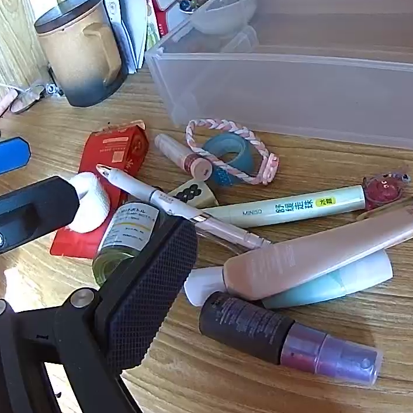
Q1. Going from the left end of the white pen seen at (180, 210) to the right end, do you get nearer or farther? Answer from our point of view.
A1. Nearer

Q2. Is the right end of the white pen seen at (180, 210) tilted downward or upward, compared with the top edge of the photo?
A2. Downward

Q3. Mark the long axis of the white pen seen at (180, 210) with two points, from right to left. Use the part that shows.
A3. (268, 249) and (96, 165)

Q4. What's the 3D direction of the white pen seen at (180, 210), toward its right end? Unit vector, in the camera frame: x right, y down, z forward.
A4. x=0.87, y=0.37, z=-0.32

